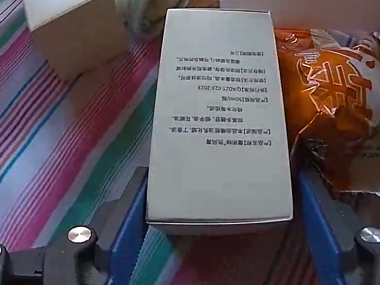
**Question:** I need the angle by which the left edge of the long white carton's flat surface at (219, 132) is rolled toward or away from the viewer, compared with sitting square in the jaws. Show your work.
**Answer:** Normal (right, down, forward): [-0.04, -0.37, -0.93]
Line between the fingertips: [1.00, 0.01, -0.09]
Result: toward by 2°

